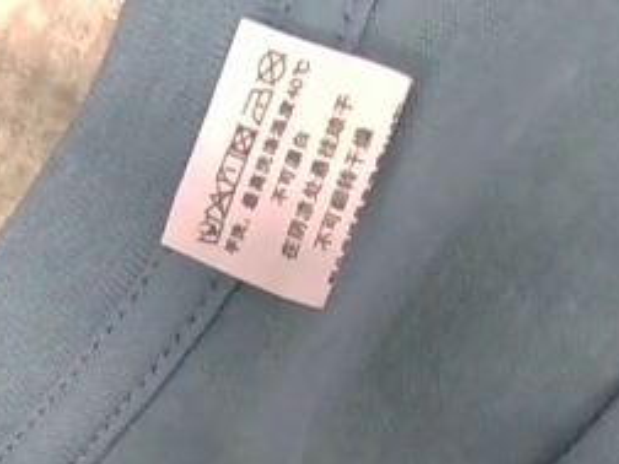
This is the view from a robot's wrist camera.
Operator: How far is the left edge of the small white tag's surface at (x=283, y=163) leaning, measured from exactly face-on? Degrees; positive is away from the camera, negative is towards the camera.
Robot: -1
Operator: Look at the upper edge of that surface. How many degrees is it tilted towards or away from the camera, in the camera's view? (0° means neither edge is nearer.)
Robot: 1 degree towards.
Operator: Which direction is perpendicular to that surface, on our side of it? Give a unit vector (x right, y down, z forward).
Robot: x=0.04, y=0.07, z=-1.00
